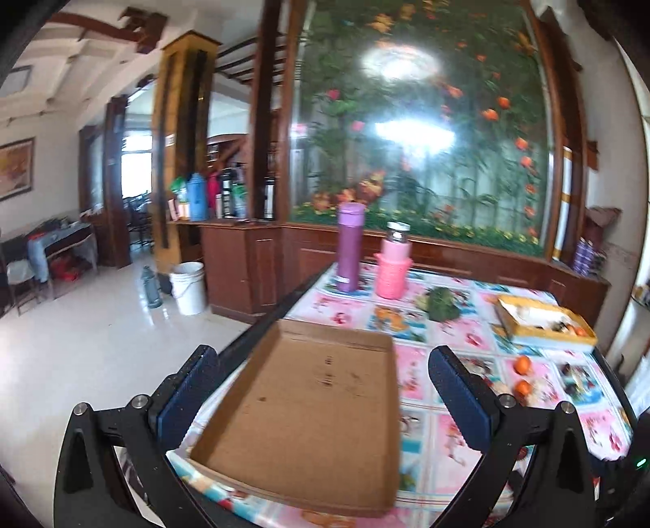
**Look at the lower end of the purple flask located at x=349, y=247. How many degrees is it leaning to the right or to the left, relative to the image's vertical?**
4° left

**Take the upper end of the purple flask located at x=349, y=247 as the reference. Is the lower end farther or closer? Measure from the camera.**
Farther

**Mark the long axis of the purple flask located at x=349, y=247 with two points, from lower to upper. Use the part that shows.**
x=346, y=292 and x=352, y=202

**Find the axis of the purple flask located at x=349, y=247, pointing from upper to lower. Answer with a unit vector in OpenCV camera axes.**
x=-0.04, y=0.94, z=0.33

